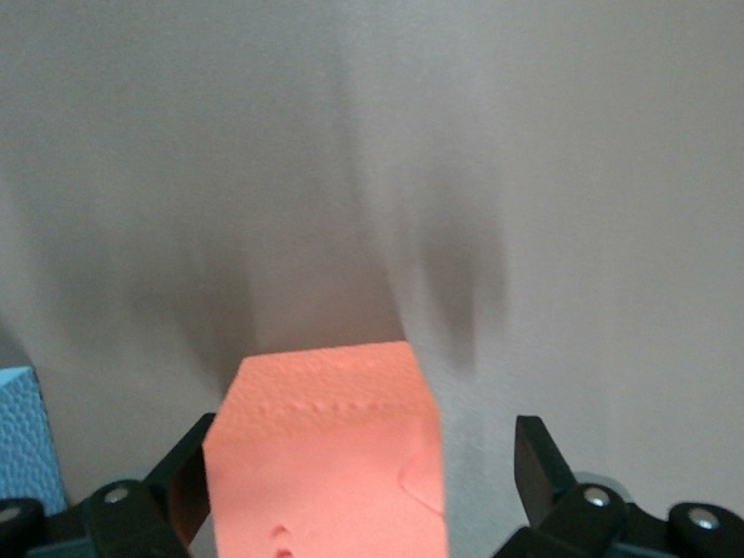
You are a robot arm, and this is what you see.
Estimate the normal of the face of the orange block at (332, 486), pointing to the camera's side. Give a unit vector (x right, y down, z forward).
x=0.06, y=0.15, z=-0.99
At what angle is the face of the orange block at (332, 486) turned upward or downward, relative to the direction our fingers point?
2 deg down
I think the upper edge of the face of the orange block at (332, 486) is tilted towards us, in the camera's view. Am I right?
Yes
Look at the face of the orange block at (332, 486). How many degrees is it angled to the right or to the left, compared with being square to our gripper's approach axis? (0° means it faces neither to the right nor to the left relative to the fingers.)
7 deg right
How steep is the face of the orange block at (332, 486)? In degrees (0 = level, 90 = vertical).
2 deg
